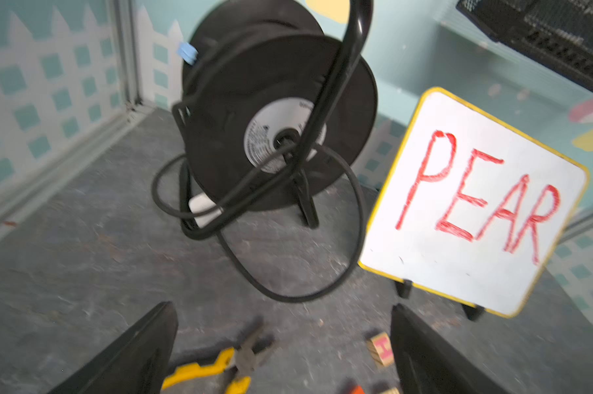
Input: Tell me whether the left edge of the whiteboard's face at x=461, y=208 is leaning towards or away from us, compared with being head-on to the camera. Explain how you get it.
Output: Normal (right, down, forward): x=0.19, y=0.21, z=-0.96
Result: towards us
